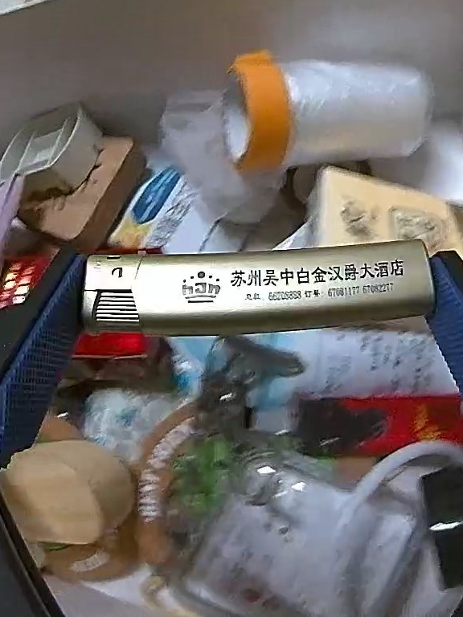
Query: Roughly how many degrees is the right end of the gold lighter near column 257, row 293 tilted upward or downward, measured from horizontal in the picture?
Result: 5° upward
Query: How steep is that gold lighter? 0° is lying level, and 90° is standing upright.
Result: 13°
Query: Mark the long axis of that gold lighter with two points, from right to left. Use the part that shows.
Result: column 433, row 270 and column 81, row 302
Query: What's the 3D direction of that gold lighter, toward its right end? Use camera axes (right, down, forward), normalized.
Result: [1.00, -0.08, -0.03]
